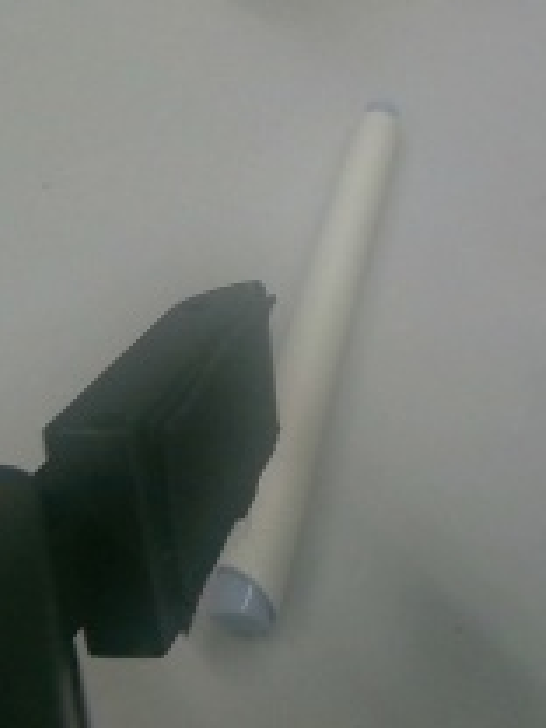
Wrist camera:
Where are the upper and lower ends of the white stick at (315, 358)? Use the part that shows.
(379, 103) and (247, 633)
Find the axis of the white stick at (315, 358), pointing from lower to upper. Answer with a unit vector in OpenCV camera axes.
x=0.22, y=-0.81, z=0.54
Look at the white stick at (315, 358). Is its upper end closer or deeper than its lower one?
Deeper
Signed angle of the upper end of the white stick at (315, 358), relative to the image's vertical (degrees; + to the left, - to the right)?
-14
